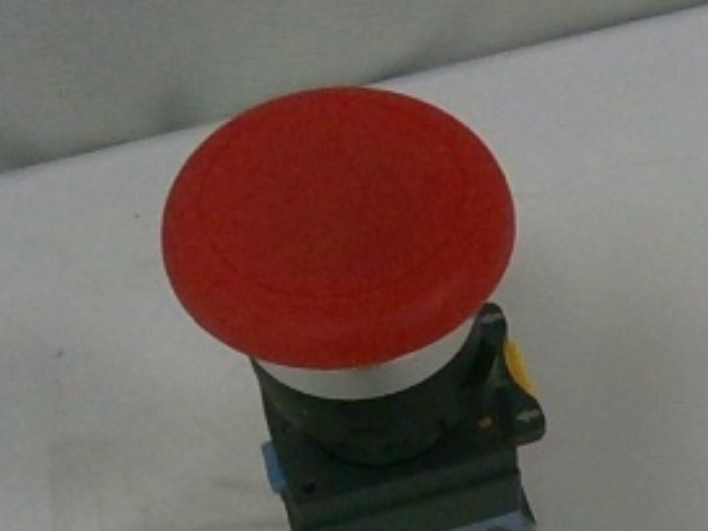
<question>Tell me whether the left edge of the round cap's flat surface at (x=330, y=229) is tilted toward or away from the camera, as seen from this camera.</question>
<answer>away</answer>
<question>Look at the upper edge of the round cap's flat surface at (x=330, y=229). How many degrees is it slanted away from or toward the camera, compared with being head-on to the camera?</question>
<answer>41 degrees away</answer>
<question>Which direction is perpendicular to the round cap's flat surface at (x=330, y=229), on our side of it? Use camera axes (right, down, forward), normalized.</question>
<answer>(-0.09, -0.63, -0.77)</answer>
